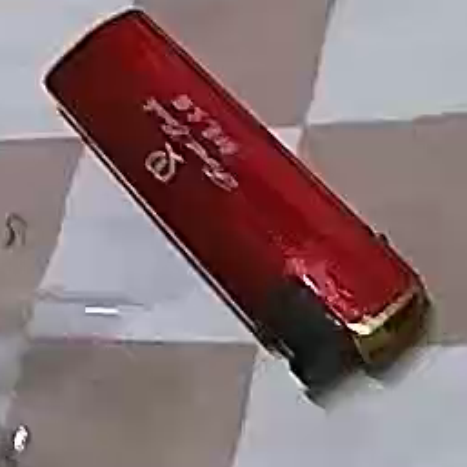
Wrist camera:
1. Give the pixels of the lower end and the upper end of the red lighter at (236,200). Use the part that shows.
(390,366) and (85,34)
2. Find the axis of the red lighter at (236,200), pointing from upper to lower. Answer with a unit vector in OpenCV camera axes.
(0.56, 0.62, -0.54)
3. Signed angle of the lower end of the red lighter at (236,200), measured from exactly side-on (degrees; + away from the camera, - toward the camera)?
-36
